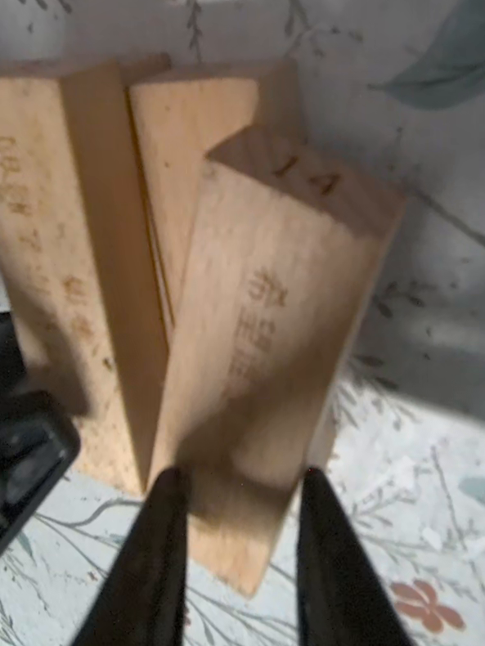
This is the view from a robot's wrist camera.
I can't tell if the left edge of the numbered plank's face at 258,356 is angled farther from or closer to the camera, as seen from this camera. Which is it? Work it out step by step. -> Normal (right, down, forward): (-0.47, 0.52, -0.72)
Result: Farther from the camera
